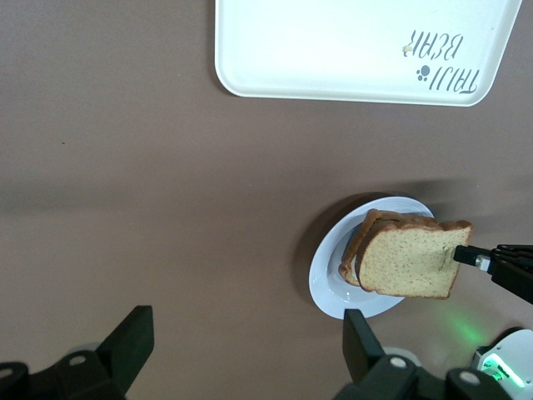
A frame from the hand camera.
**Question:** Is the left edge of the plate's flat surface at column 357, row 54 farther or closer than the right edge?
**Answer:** closer

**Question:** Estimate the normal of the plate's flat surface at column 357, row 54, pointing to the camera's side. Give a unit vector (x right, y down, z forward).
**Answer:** [0.28, 0.39, -0.88]

